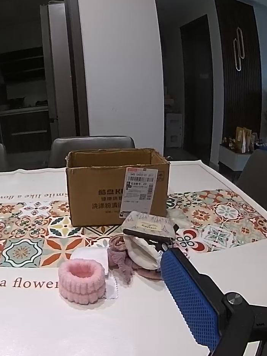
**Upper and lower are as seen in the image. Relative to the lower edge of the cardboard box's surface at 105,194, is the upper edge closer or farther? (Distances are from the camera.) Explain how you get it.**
Normal (right, down, forward): x=0.19, y=0.38, z=-0.90
Result: closer

